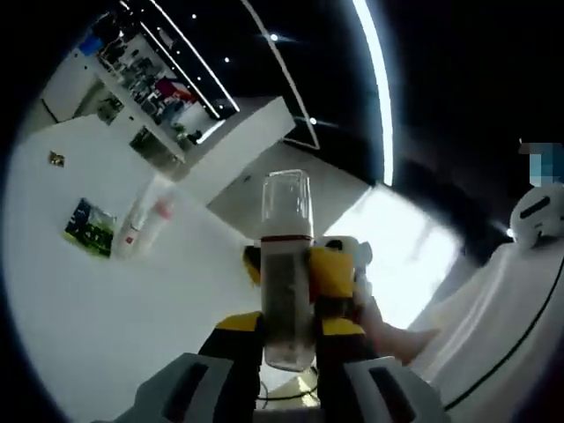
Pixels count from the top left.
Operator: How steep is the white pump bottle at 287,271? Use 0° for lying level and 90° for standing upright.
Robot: 43 degrees
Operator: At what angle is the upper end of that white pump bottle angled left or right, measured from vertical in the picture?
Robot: left by 1 degree
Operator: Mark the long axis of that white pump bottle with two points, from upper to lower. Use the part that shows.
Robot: 286,169 and 289,371
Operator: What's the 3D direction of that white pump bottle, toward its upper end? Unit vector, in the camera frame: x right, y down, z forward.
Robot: [0.00, -0.96, 0.30]
